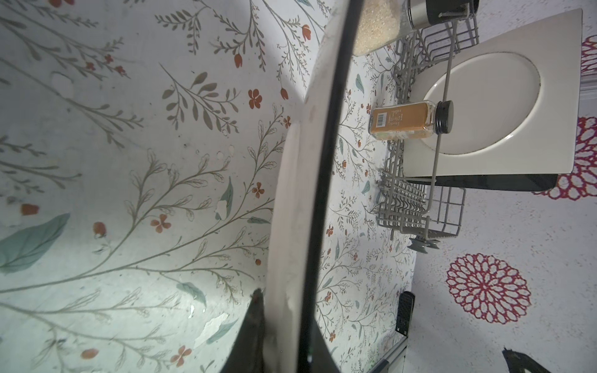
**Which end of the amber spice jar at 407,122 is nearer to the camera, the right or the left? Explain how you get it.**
Ends: right 453,117; left 369,126
Axis, left to right (right, down, forward): x=0.77, y=0.08, z=-0.63
Result: the right end

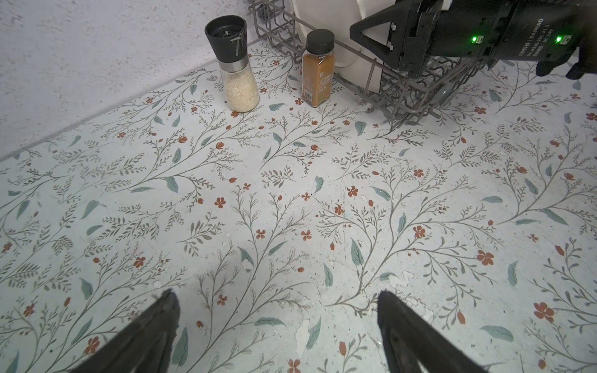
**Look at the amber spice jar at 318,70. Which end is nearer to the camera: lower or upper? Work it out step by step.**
Ends: upper 321,29; lower 315,107
Axis, lower to upper (right, down, forward): x=0.02, y=-0.57, z=-0.82
Result: the upper end

